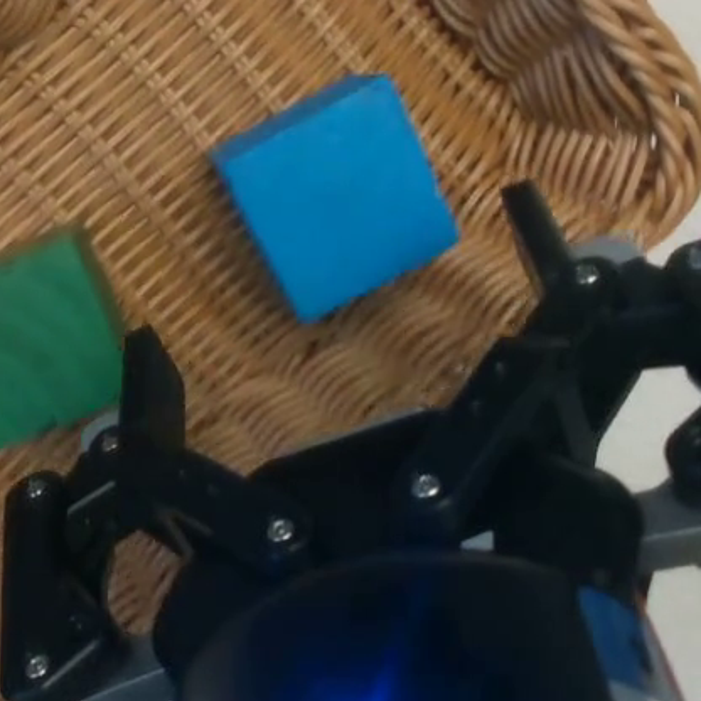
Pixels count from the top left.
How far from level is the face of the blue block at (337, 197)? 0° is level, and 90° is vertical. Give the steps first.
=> Normal (right, down, forward): x=0.17, y=0.26, z=-0.95
Up: x=0.11, y=0.26, z=-0.96
Result: 4 deg.
